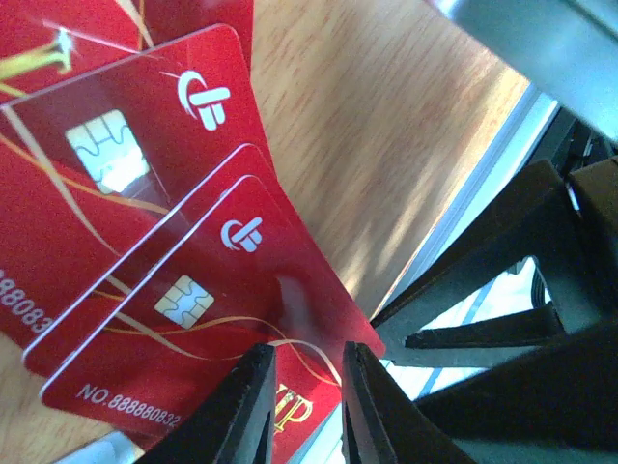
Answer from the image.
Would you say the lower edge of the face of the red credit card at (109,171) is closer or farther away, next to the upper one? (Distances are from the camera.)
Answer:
farther away
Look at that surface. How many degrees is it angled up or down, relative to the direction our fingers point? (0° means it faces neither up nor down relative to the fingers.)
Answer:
3° down
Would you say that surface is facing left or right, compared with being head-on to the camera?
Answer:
right
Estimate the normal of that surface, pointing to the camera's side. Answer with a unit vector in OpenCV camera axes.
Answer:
x=0.69, y=0.36, z=-0.62
